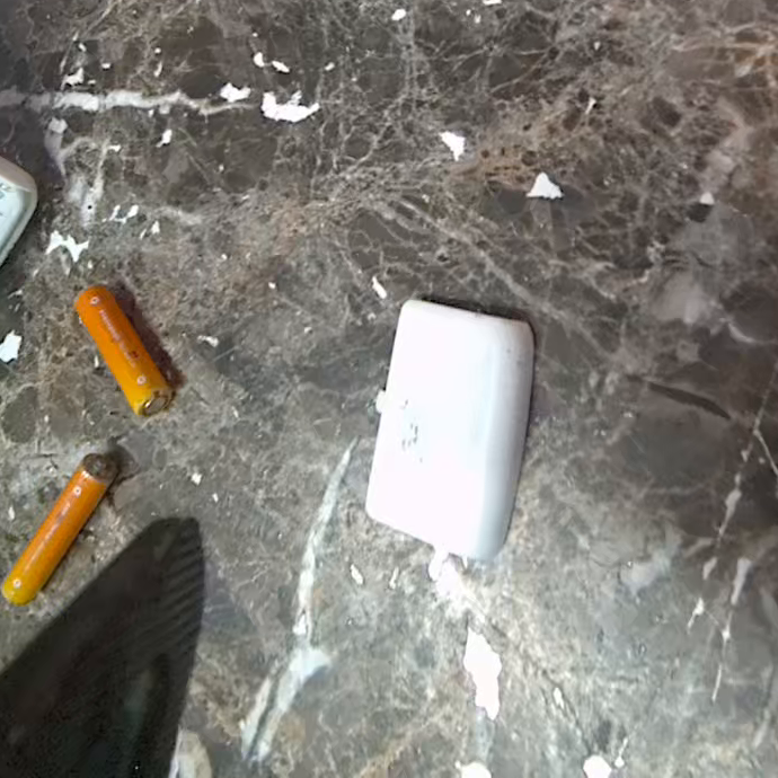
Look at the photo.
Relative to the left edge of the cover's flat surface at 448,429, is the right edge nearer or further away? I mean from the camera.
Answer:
Nearer
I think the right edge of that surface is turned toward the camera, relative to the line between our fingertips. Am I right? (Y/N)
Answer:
Y
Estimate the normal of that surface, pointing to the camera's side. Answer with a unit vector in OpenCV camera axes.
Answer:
(-0.59, 0.00, -0.81)
